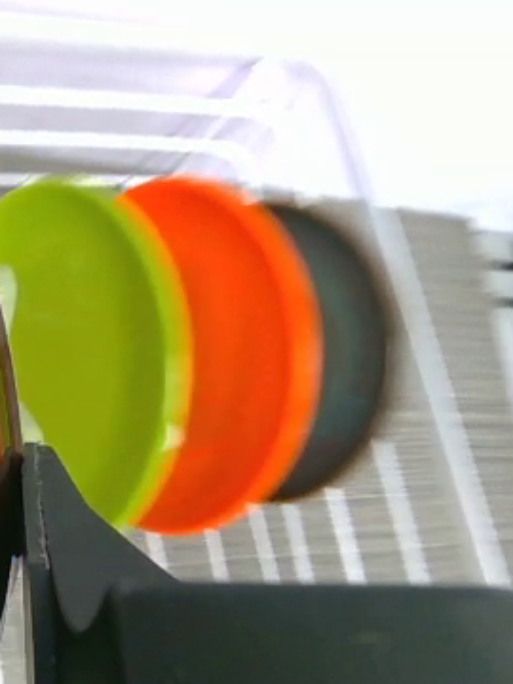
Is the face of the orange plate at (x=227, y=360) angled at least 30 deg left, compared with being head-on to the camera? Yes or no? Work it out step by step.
Normal (right, down, forward): [-0.63, -0.08, -0.77]
Result: Yes.
